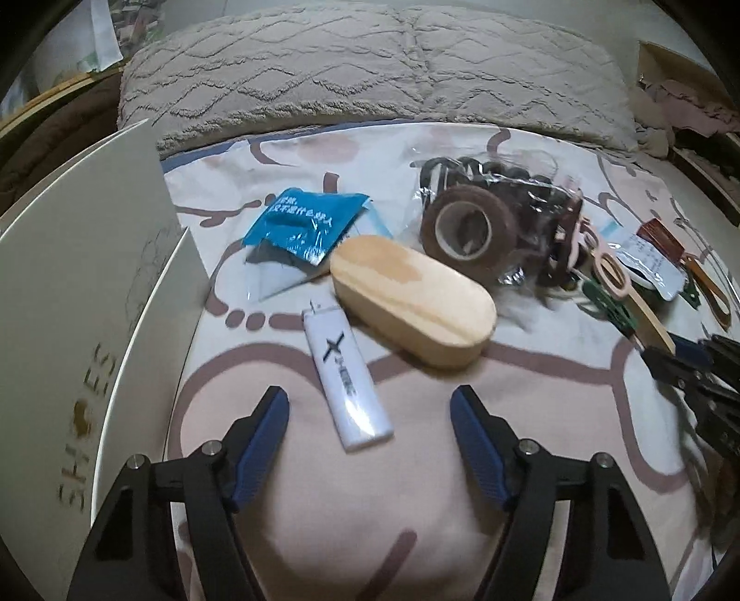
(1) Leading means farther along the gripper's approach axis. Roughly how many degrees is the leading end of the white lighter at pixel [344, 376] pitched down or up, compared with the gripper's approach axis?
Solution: 37° up.
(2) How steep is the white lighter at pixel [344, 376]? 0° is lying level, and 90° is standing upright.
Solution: 1°.
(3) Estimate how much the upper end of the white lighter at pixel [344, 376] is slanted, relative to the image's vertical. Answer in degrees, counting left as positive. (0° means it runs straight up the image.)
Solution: 20
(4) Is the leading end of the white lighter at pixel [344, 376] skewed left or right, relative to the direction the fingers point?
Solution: Left.
